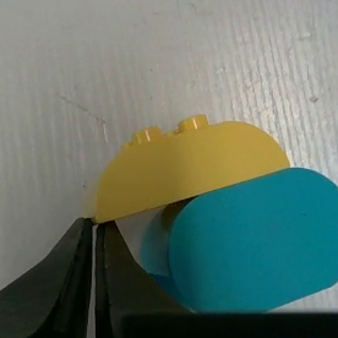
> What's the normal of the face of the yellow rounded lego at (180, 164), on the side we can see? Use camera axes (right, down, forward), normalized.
(0.24, -0.19, -0.95)
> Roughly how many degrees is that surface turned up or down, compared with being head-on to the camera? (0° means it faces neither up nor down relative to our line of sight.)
up by 12 deg
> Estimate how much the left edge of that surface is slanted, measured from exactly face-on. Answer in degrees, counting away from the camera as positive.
-16
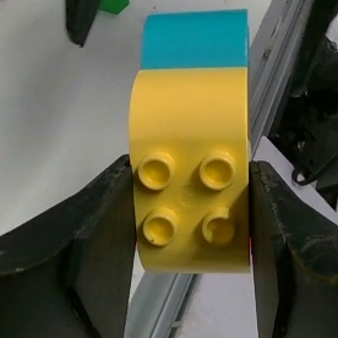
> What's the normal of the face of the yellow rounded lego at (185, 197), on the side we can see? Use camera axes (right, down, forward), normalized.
(-0.13, 0.33, -0.94)
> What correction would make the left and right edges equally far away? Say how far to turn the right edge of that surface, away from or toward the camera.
turn it away from the camera by 6 deg
